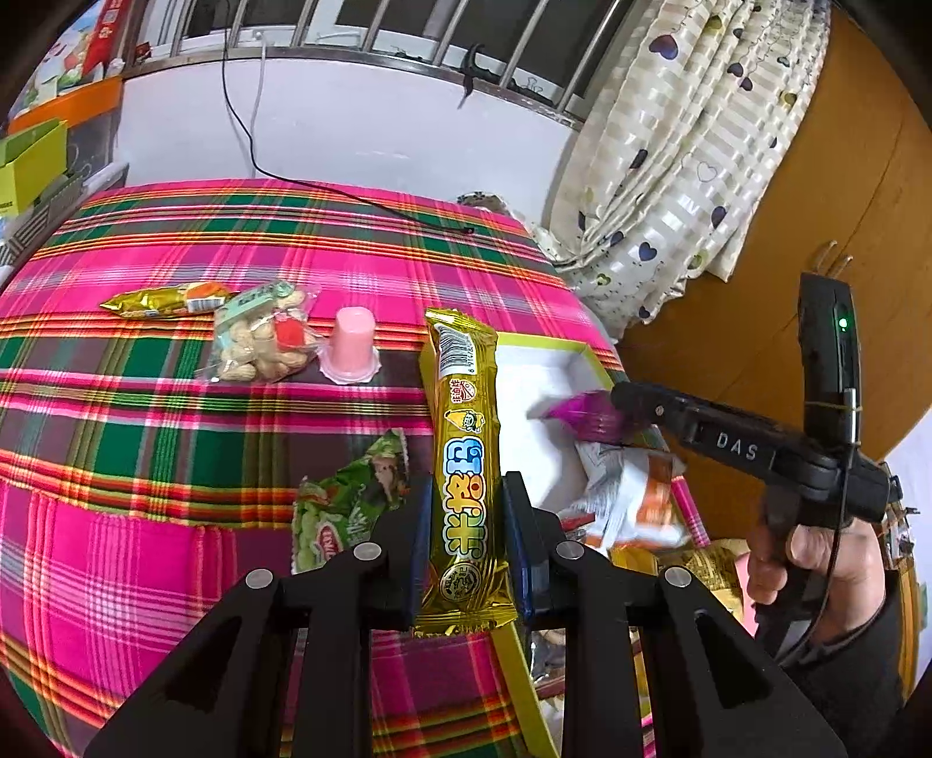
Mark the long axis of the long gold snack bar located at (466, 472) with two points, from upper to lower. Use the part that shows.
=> (466, 308) and (465, 634)
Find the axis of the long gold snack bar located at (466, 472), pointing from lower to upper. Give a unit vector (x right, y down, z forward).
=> (0.00, -0.82, 0.57)
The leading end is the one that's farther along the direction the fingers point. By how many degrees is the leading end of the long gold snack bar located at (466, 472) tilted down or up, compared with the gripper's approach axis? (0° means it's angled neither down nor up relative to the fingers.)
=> 42° up
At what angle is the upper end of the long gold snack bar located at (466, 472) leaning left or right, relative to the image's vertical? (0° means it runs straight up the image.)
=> 0°
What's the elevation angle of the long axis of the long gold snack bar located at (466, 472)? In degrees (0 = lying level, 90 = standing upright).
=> 8°
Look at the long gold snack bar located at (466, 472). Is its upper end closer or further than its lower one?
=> further
